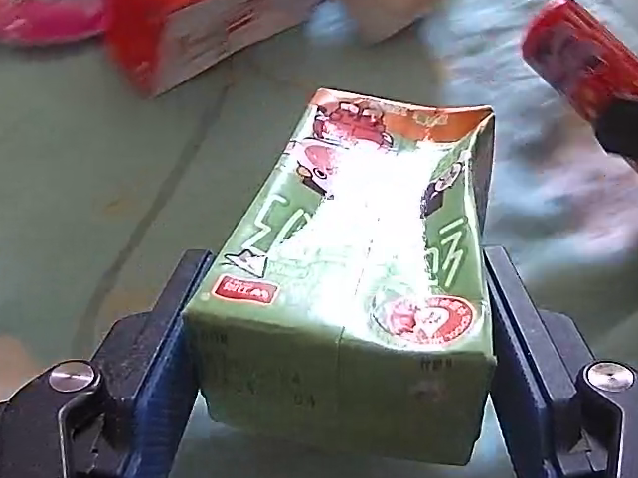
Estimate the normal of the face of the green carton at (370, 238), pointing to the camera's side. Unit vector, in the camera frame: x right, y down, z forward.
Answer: [-0.07, -0.76, -0.64]
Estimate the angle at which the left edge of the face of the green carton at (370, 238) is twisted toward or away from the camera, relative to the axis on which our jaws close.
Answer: 4 degrees away from the camera
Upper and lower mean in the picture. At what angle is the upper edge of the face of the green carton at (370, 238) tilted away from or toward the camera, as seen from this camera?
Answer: 50 degrees away from the camera
